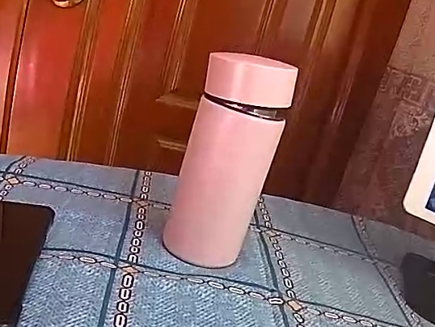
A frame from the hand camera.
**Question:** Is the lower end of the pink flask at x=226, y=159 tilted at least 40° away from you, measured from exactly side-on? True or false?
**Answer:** False

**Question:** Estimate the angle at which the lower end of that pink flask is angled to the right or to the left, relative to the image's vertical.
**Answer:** 15° left

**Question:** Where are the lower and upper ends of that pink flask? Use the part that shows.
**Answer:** x=198, y=265 and x=254, y=54

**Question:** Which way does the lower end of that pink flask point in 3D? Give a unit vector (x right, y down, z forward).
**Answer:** x=-0.23, y=0.92, z=0.30

